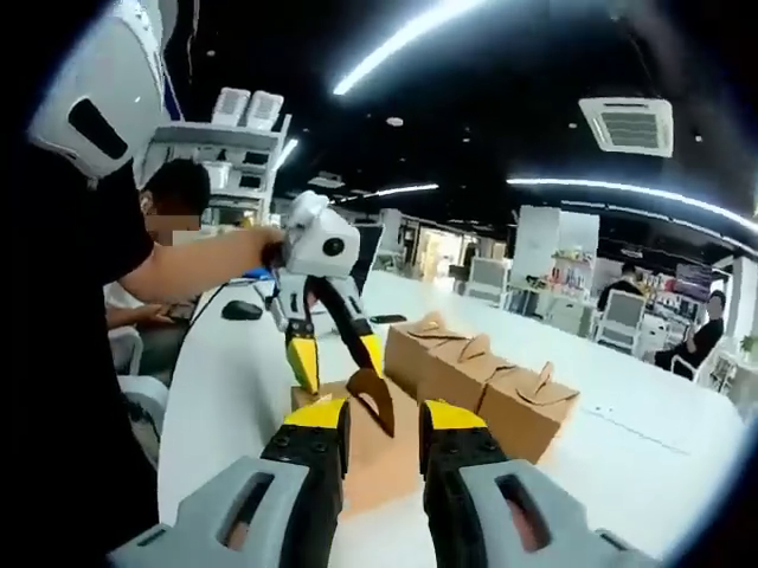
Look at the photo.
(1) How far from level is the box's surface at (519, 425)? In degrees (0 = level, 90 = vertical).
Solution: 89 deg.
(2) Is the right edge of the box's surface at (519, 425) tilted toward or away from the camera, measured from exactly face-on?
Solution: Toward the camera.
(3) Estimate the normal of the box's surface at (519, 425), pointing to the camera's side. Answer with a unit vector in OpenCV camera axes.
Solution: (-0.82, -0.04, -0.57)
